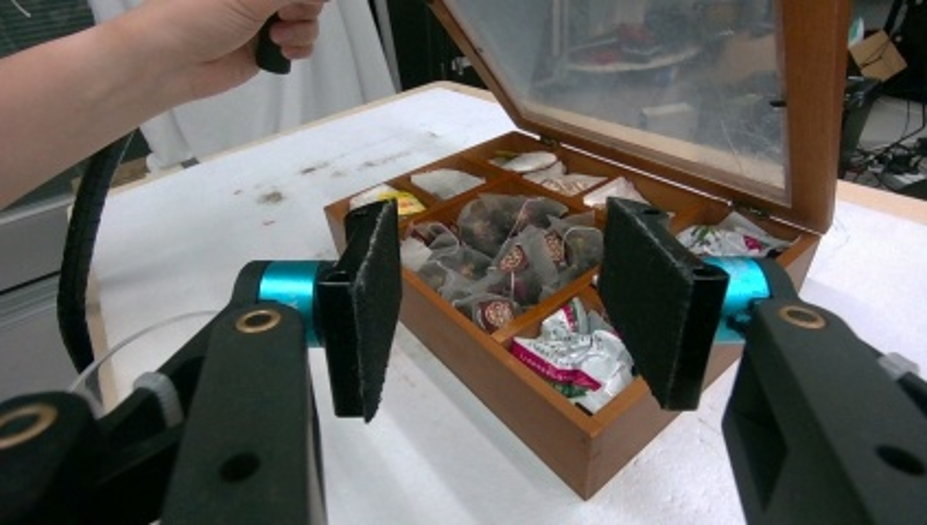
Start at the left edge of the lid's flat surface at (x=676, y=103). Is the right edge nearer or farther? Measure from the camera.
Nearer
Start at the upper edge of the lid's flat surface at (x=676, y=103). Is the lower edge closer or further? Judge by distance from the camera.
Further
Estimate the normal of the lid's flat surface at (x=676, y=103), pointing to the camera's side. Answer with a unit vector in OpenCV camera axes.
x=-0.65, y=0.75, z=-0.10
